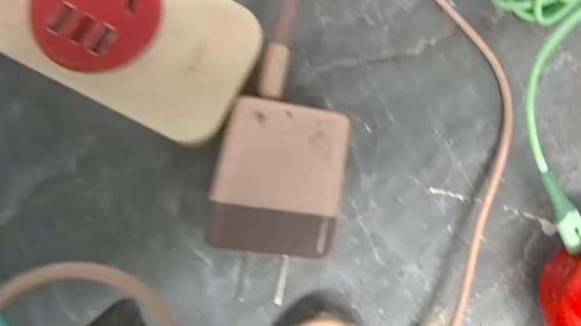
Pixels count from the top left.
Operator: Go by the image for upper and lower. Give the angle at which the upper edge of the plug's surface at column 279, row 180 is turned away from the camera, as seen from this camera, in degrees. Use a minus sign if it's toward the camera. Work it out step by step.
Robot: Normal (right, down, forward): x=0.11, y=0.02, z=-0.99
Result: -3
